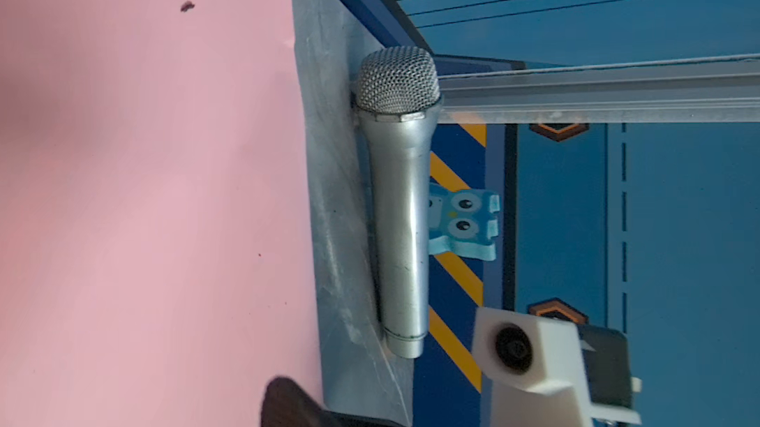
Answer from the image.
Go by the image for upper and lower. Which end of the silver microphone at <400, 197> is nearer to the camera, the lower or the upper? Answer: The upper end.
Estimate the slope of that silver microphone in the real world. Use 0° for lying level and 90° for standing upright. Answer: 4°.
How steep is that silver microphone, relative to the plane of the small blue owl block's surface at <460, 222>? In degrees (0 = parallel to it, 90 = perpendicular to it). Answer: 70°.
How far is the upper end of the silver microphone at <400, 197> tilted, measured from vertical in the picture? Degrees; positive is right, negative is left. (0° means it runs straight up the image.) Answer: -1
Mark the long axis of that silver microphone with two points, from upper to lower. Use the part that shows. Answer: <399, 46> and <402, 357>
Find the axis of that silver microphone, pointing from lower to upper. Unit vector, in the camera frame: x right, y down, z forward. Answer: [0.01, -0.82, -0.58]
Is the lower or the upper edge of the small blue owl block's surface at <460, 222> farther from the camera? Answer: The upper edge.
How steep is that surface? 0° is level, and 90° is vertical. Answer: 90°.
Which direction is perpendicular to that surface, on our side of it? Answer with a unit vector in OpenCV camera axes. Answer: [-0.13, -0.58, -0.80]
